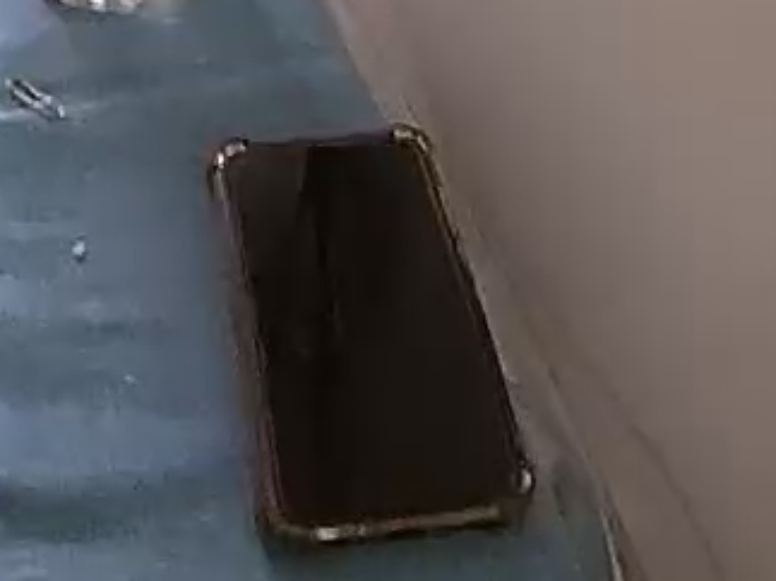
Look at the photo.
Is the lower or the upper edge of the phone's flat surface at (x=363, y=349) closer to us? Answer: Lower.
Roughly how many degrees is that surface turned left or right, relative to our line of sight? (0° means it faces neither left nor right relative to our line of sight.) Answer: 11 degrees right.
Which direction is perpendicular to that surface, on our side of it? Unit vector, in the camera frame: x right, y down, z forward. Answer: [0.14, -0.70, -0.70]
